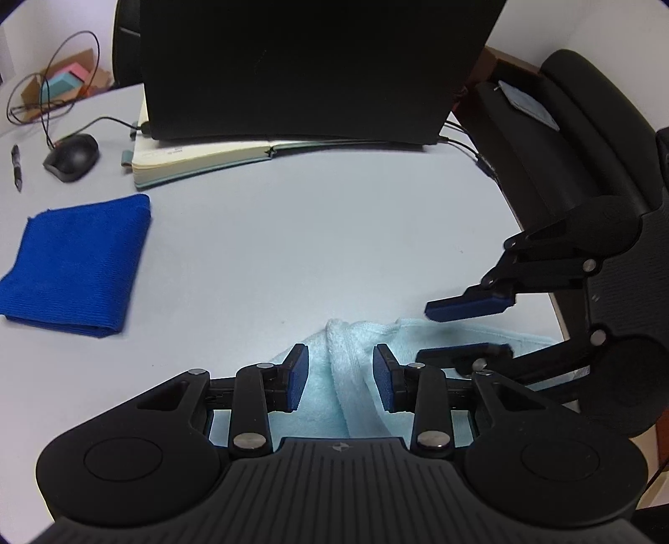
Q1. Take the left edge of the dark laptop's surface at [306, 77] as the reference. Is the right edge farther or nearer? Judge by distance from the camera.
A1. Farther.

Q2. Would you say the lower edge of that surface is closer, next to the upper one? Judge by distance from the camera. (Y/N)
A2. N

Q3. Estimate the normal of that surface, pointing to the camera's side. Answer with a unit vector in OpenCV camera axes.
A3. [0.21, 0.87, -0.45]

